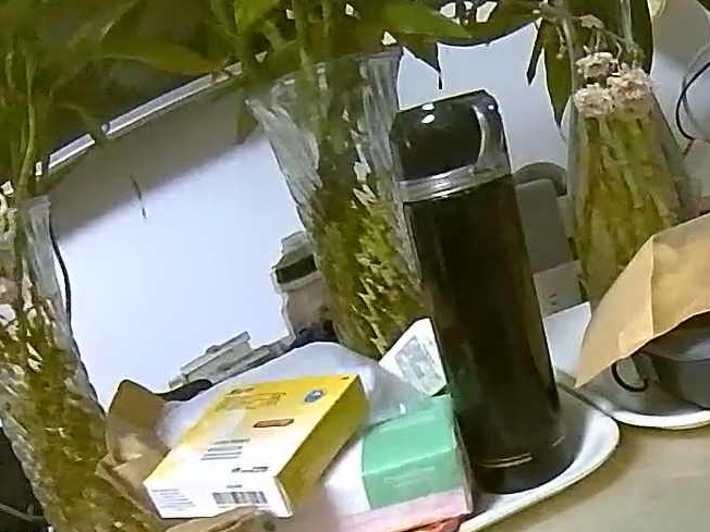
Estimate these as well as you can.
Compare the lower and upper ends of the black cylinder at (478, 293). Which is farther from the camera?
lower
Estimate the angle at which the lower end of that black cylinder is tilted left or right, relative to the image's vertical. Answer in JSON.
{"direction": "right", "degrees": 13}
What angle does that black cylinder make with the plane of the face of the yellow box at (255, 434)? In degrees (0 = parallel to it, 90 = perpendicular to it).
79°
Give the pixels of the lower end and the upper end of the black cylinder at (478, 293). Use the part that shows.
(527, 489) and (439, 100)
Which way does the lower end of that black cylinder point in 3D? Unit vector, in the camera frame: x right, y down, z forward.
[0.30, 0.95, 0.14]
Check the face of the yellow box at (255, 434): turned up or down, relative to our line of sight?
up
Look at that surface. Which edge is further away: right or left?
left
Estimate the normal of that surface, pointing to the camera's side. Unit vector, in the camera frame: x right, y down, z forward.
[-0.29, -0.90, -0.32]
